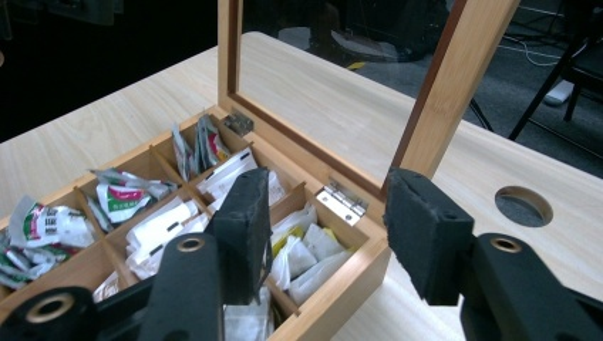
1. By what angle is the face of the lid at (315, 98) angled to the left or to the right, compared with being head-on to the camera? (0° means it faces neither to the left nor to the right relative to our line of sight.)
left by 43°
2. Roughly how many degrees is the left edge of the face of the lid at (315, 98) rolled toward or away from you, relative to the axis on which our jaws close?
away by 45°
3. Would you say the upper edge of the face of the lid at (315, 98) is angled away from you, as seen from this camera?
no
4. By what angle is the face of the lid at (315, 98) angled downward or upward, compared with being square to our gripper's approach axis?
down by 8°
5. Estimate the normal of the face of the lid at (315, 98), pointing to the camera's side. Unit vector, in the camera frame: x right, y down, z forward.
(-0.70, 0.30, -0.65)
